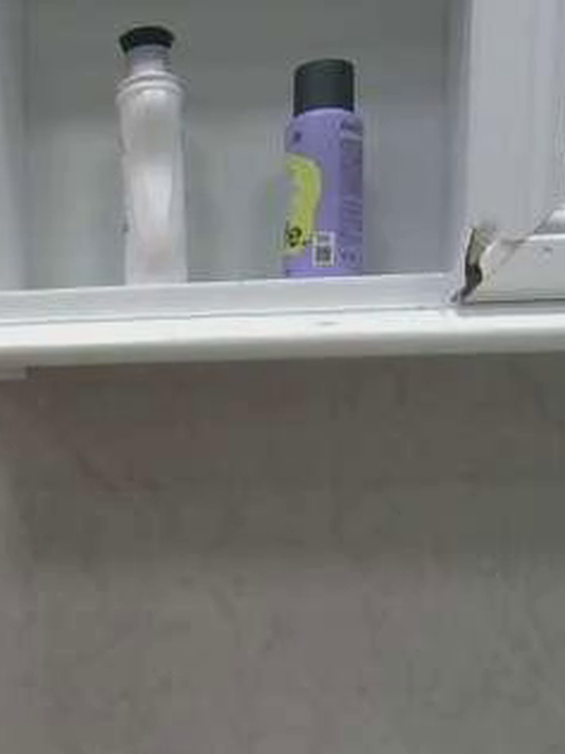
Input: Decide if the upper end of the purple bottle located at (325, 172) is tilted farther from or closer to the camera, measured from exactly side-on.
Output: farther from the camera
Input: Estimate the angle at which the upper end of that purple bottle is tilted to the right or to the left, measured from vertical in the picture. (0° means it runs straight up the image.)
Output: 0 degrees
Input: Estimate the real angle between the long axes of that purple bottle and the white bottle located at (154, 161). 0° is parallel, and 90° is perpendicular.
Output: 2 degrees
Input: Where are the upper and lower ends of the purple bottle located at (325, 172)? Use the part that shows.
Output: (326, 59) and (325, 276)
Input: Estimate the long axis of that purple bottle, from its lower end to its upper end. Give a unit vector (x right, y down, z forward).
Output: x=-0.01, y=-0.99, z=0.14
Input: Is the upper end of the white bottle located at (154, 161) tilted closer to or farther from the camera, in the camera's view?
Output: farther from the camera
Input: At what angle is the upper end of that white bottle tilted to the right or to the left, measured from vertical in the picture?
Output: 2 degrees to the left
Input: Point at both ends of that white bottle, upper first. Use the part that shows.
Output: (148, 26) and (159, 283)
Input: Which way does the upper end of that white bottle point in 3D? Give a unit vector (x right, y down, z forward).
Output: x=-0.05, y=-0.99, z=0.13
